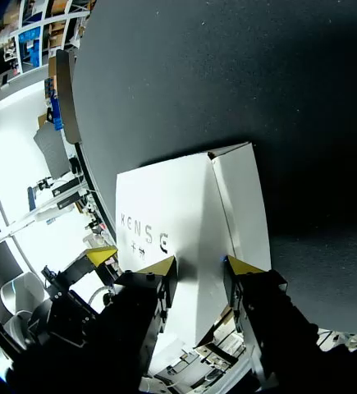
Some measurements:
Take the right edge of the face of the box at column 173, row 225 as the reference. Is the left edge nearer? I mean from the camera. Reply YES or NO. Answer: NO
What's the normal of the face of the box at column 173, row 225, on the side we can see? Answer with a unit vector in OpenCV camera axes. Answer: x=-0.80, y=0.00, z=-0.60
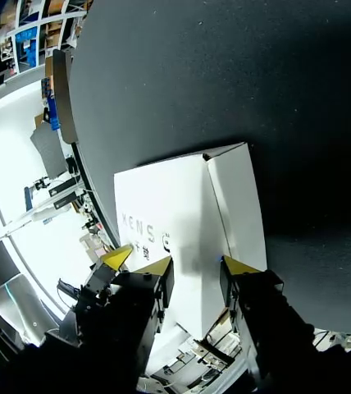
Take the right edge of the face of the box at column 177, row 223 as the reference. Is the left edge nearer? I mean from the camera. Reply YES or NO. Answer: NO
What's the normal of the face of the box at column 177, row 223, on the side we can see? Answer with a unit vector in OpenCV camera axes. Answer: x=-0.81, y=0.17, z=-0.55
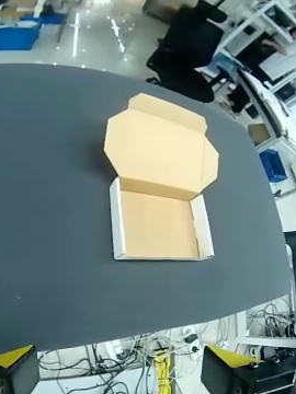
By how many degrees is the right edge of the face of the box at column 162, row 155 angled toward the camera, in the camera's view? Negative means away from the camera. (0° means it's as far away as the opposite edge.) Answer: -32
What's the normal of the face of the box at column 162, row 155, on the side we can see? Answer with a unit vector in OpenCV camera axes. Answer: x=0.48, y=0.05, z=-0.88
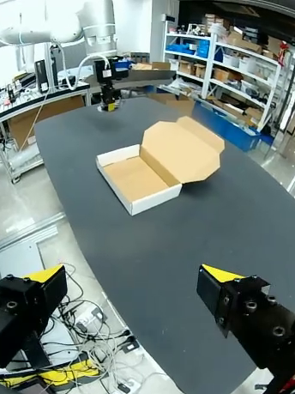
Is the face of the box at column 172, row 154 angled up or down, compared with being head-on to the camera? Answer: Up.
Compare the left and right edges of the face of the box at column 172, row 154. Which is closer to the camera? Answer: Right.
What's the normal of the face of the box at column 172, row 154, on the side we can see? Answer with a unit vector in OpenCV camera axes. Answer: x=-0.30, y=-0.42, z=-0.85
